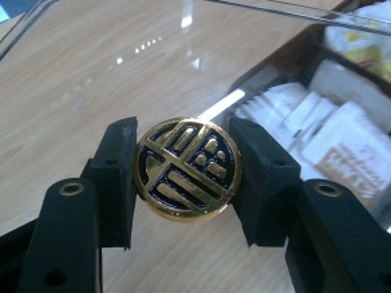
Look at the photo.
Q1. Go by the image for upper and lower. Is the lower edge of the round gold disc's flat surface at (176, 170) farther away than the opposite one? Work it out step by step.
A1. Normal (right, down, forward): x=0.06, y=-0.42, z=-0.90
Result: no

